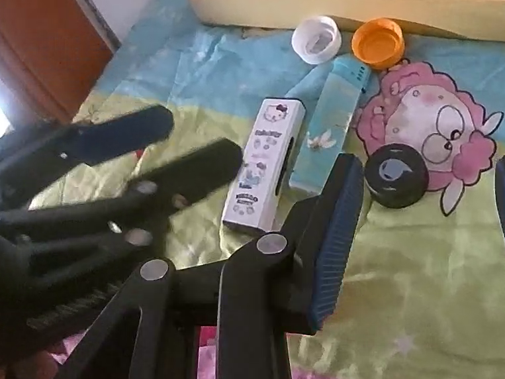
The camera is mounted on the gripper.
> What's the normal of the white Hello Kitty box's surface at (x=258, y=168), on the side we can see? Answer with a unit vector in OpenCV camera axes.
[-0.46, -0.42, -0.78]
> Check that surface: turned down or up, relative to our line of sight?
Up.
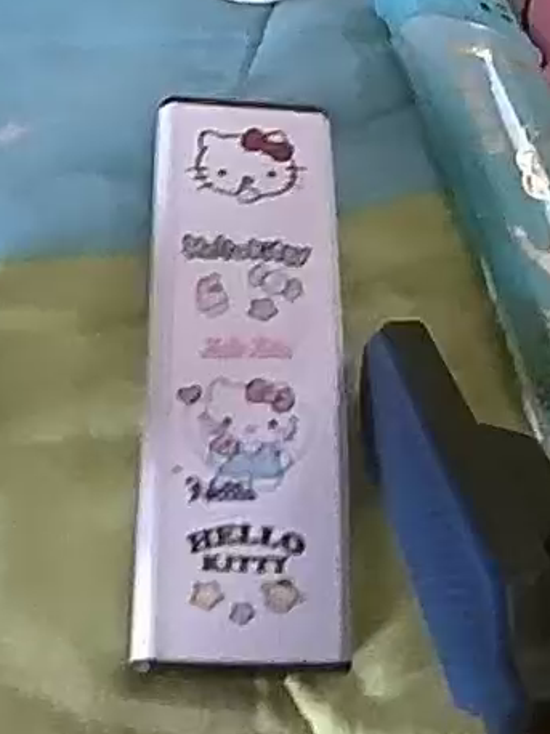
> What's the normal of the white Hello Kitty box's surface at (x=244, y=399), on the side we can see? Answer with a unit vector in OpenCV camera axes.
[0.14, -0.32, -0.94]
